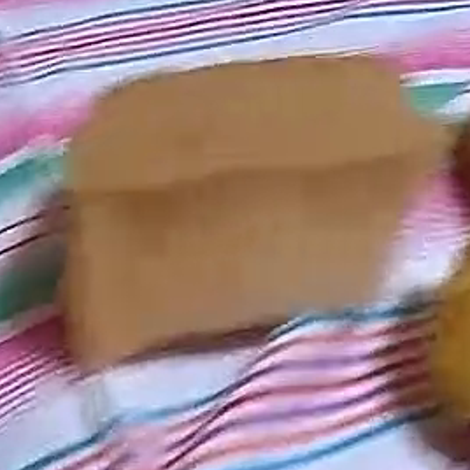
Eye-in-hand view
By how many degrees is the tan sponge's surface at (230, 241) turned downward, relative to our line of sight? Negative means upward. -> 27
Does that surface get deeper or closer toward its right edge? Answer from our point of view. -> deeper
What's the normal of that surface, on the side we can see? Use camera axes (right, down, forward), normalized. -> x=0.18, y=0.44, z=-0.88
